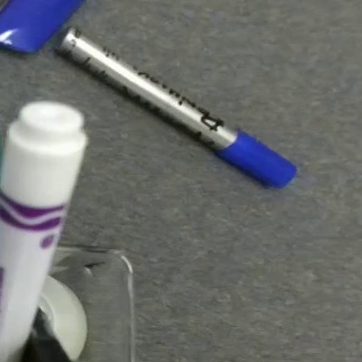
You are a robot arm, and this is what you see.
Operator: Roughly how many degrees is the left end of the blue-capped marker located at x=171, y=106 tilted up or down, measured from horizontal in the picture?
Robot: Up by 32 degrees
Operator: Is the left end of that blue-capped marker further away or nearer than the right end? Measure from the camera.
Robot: Nearer
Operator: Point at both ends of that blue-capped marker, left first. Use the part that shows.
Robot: x=61, y=38 and x=291, y=180
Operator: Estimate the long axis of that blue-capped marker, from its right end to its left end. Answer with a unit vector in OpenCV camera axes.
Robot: x=-0.75, y=-0.51, z=-0.42
